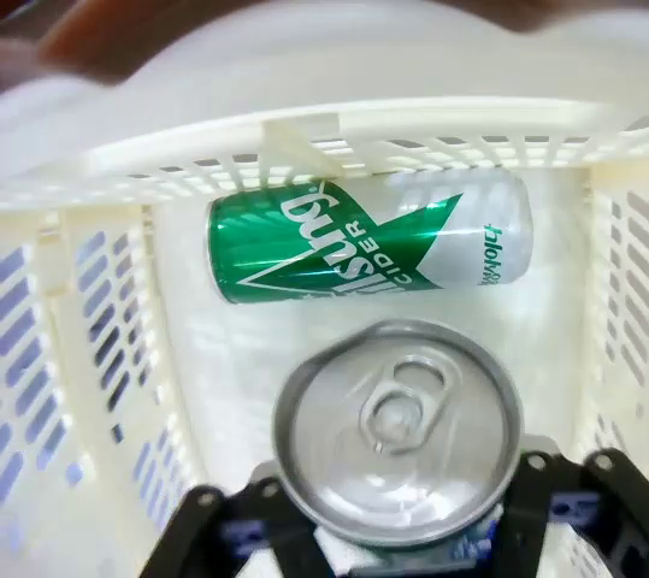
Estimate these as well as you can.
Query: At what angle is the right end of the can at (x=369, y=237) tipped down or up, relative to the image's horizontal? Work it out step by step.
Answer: Ends: right (x=531, y=225); left (x=208, y=254)
Result: up by 5°
